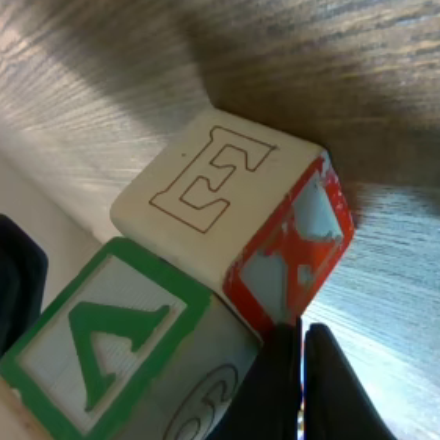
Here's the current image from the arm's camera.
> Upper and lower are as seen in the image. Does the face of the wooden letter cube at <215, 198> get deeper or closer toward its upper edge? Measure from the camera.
Deeper
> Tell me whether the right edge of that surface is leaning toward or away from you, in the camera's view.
Toward
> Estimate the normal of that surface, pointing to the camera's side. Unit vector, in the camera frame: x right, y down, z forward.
(-0.35, -0.52, -0.78)
